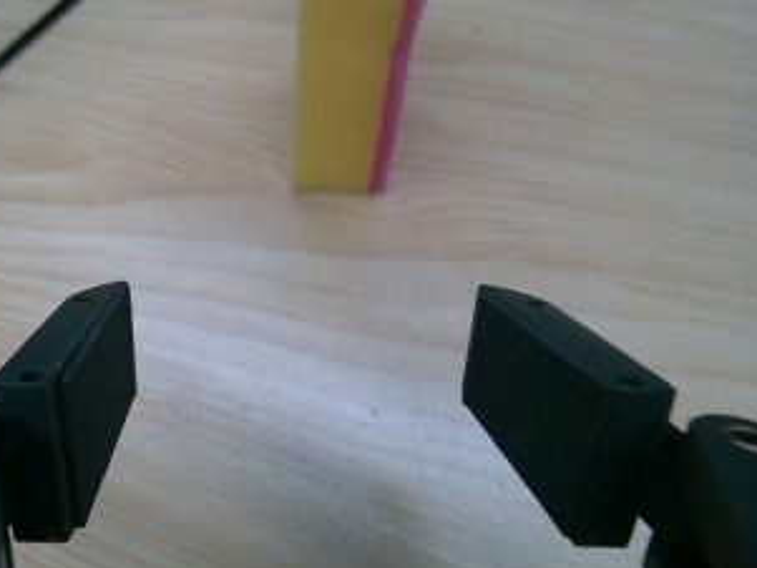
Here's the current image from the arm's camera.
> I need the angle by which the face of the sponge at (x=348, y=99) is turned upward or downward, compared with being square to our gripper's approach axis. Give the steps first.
Normal (right, down, forward): (-0.03, 0.82, -0.58)
Fingers: (-0.21, -0.28, 0.94)
Result: 40° down
